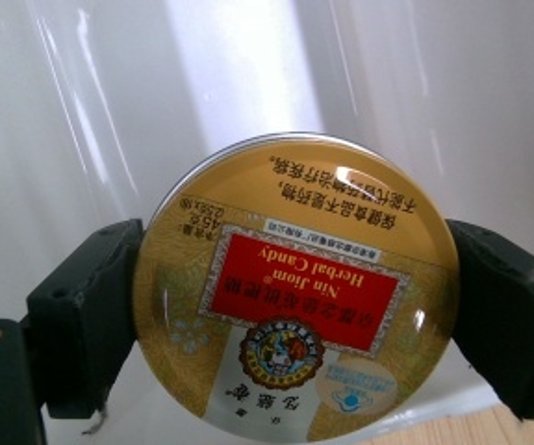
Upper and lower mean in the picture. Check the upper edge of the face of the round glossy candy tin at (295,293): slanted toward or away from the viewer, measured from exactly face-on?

toward the viewer

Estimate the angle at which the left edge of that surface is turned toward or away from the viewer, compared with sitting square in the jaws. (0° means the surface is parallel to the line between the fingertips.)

1° toward the viewer

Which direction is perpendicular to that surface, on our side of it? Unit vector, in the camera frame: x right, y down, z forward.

x=0.05, y=0.21, z=-0.98

